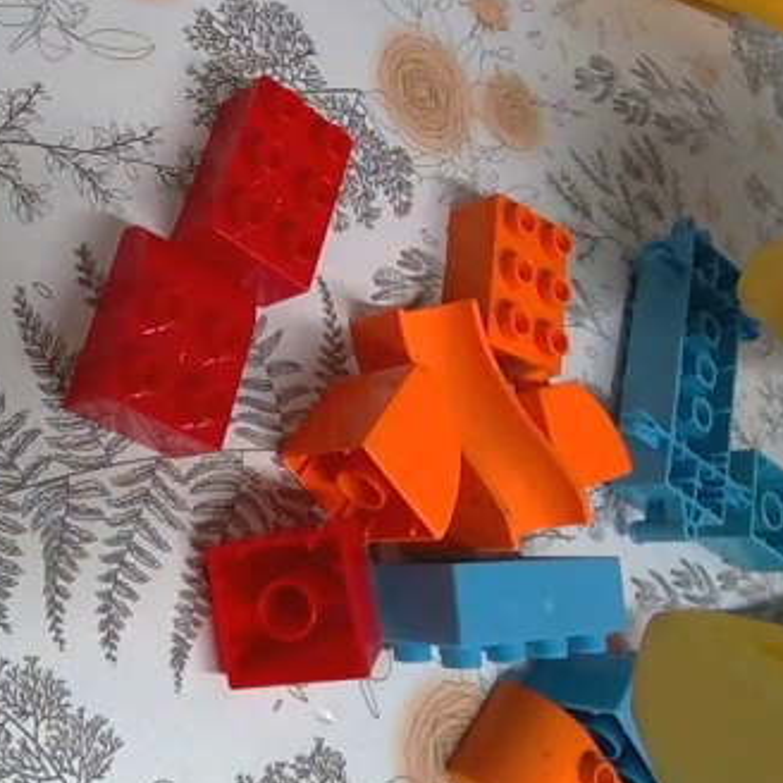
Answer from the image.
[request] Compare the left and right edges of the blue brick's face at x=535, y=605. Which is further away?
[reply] right
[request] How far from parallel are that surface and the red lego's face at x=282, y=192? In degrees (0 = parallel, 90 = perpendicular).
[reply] 3 degrees
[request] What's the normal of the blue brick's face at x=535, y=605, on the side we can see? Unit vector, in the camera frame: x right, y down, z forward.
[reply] (0.69, -0.11, -0.72)
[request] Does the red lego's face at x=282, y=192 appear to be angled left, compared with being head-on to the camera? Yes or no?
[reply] no
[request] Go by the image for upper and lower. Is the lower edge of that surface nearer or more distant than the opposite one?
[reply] nearer
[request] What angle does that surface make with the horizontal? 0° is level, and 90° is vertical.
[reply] 4 degrees
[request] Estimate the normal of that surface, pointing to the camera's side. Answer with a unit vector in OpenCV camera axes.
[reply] (0.65, -0.14, -0.74)
